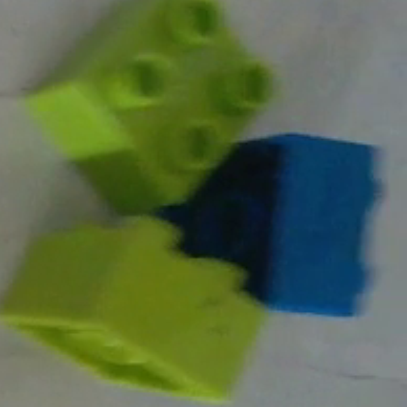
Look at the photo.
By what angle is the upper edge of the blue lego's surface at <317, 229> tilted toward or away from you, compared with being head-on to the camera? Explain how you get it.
Normal (right, down, forward): x=0.67, y=-0.07, z=-0.74
Result: 3 degrees away.
